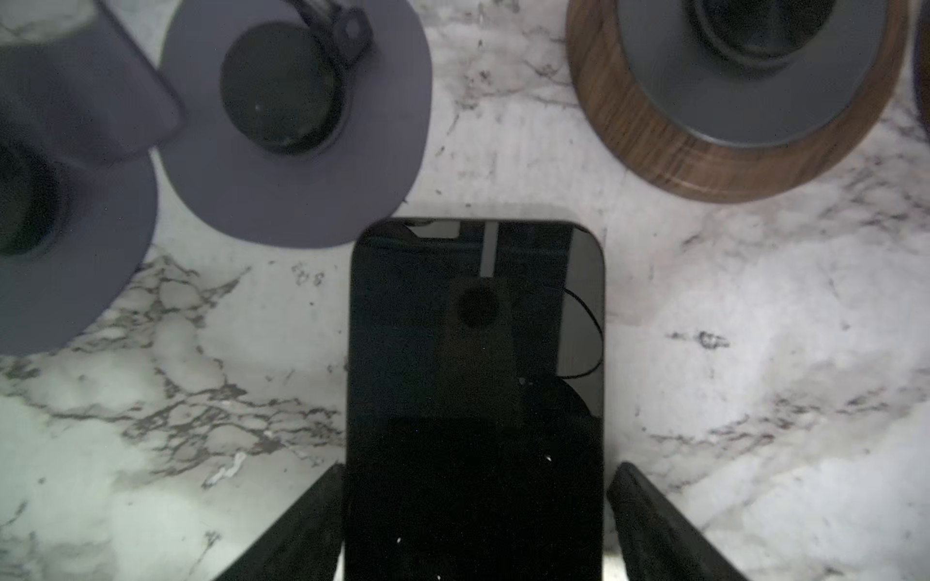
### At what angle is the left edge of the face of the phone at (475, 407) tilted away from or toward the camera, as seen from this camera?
Away from the camera by 1°

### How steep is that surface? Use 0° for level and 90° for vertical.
3°

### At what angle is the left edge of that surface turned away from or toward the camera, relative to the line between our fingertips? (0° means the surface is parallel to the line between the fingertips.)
Away from the camera by 1°

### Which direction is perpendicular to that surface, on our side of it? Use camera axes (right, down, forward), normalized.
[-0.04, -0.06, -1.00]

